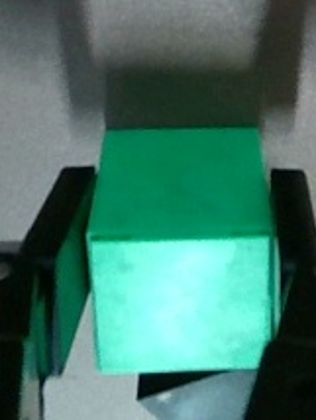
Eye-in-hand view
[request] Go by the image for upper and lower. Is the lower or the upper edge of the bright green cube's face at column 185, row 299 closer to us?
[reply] Upper.
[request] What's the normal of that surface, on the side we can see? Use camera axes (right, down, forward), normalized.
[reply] [-0.02, 0.53, -0.85]
